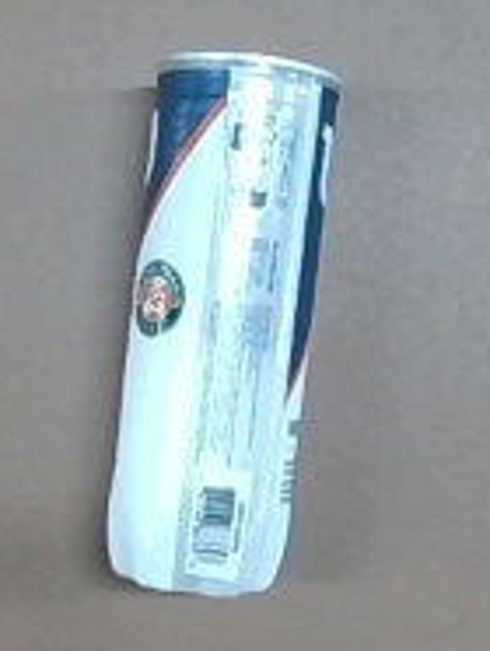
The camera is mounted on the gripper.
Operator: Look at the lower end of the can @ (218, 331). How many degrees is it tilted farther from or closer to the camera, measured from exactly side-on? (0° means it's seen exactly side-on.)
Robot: 3° farther
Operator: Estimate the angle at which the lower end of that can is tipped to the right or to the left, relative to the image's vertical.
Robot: 7° left
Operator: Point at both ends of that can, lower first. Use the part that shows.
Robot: (187, 593) and (251, 55)
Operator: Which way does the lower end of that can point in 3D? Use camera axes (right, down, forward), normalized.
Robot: x=-0.12, y=0.99, z=0.04
